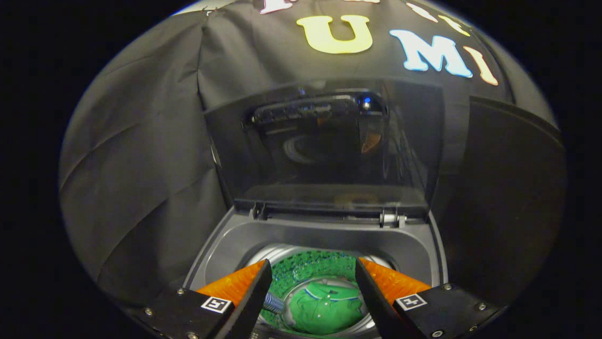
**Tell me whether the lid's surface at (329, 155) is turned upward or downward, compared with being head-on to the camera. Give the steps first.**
Normal (right, down, forward): [-0.29, 0.43, -0.86]
Result: down

